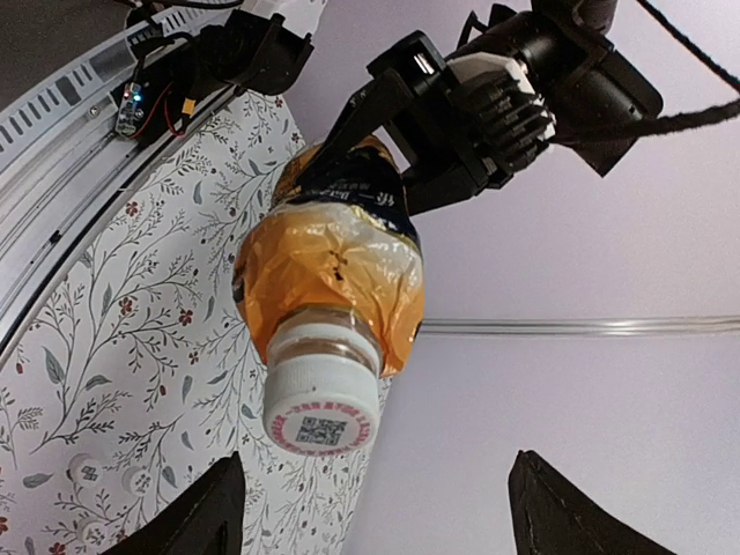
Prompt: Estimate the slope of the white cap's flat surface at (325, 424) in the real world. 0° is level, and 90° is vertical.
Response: 65 deg.

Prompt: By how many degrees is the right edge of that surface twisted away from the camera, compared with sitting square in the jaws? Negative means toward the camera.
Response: 6

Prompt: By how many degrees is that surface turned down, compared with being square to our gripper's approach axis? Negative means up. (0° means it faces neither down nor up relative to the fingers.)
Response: 11

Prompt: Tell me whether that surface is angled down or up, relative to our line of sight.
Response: Down.

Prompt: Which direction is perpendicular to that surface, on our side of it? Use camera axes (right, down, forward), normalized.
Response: x=0.11, y=0.59, z=-0.80

